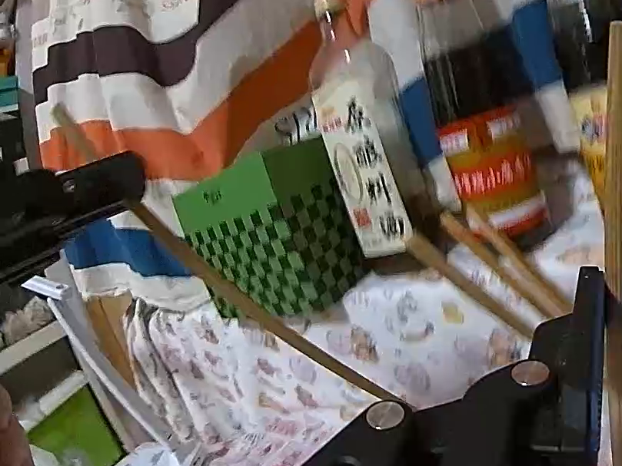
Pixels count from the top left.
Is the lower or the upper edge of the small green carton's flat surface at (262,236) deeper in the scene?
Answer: Lower.
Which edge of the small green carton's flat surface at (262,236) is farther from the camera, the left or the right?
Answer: Left.
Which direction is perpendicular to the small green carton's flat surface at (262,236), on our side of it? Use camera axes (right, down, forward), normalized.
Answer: (-0.62, 0.38, -0.69)
